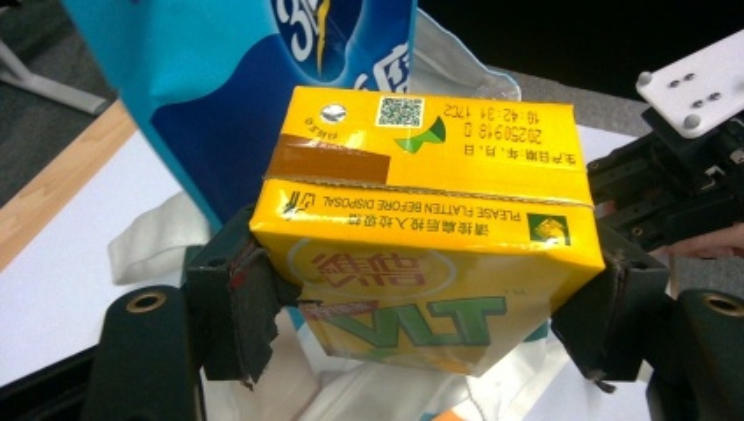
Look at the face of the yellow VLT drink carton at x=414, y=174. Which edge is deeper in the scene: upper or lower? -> the upper edge
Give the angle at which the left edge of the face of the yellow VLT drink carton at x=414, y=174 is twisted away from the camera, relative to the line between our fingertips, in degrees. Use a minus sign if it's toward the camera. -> 2
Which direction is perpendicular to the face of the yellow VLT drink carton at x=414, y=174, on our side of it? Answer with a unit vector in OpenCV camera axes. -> [-0.03, -0.46, -0.89]
